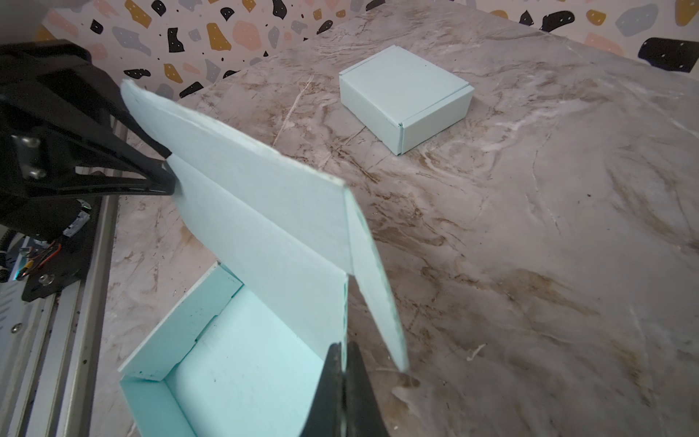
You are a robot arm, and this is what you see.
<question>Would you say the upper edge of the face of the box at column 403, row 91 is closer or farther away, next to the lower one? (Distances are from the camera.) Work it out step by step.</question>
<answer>Normal (right, down, forward): x=-0.19, y=-0.53, z=-0.83
Result: Farther away</answer>
